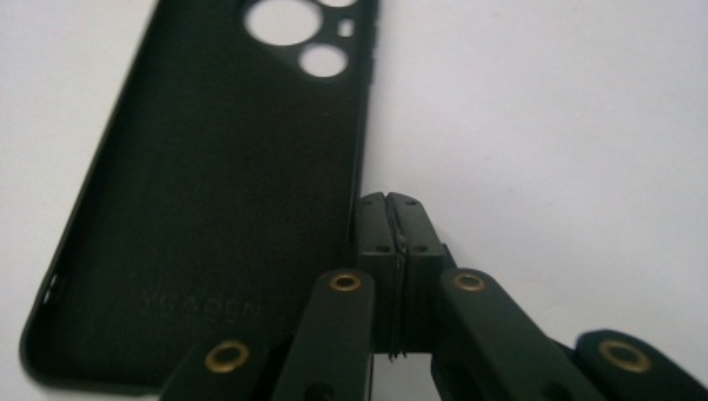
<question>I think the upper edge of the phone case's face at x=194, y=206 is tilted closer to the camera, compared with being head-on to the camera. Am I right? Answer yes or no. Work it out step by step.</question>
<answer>Normal (right, down, forward): [0.10, -0.35, -0.93]
Result: no</answer>
